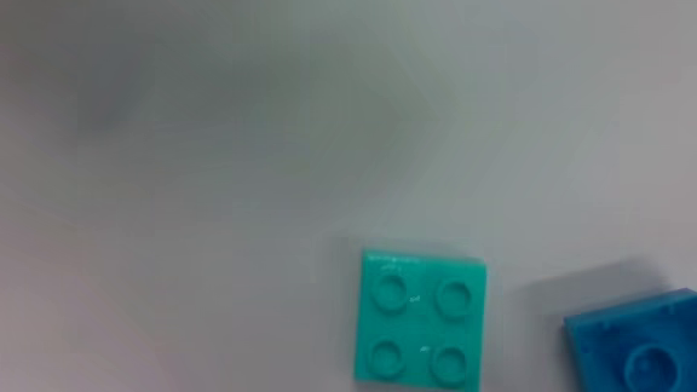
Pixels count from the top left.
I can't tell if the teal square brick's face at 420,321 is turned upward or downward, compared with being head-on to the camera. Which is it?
downward
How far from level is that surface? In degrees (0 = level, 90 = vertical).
2°
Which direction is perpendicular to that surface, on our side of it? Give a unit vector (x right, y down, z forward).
x=-0.05, y=0.09, z=-0.99
